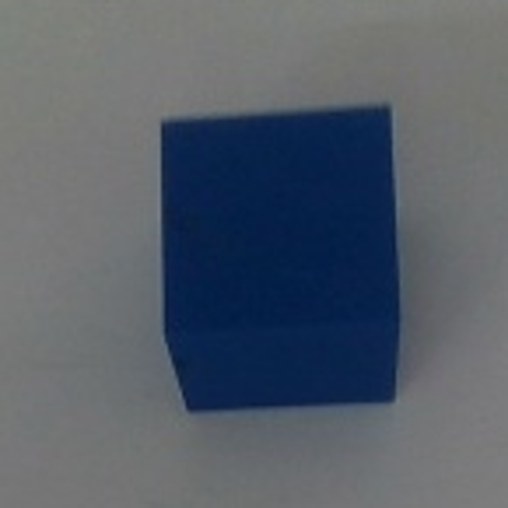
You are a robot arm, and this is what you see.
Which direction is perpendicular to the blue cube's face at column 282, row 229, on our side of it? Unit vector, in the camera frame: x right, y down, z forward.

[-0.05, -0.39, -0.92]

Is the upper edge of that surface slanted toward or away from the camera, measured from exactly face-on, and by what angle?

Away from the camera by 24 degrees

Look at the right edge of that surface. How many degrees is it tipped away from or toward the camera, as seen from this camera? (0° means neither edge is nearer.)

Toward the camera by 2 degrees

